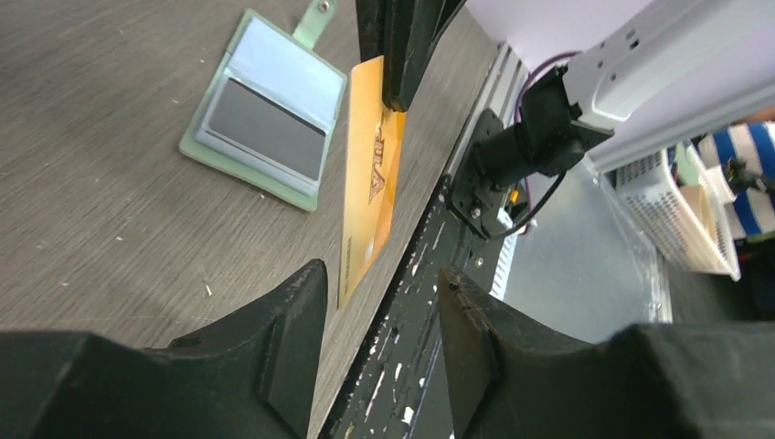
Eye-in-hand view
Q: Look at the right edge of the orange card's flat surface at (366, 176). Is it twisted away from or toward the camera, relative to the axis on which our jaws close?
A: Away from the camera.
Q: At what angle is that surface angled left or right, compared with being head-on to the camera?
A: 69° right.
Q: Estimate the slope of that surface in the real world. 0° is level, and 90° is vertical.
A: 46°.
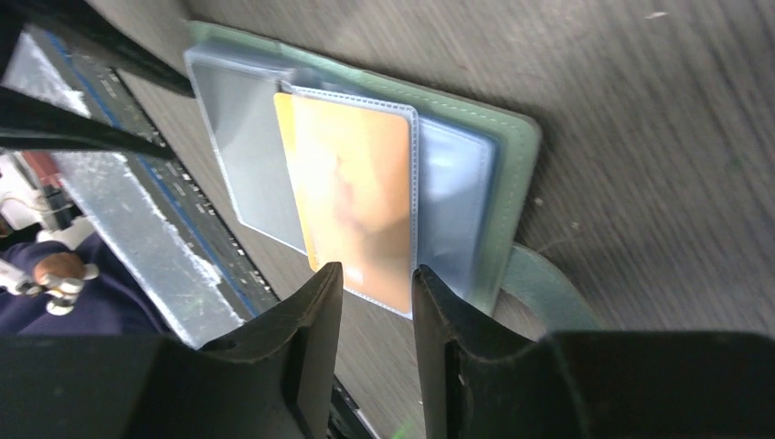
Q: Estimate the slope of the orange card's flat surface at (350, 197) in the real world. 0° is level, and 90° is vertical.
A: 6°.
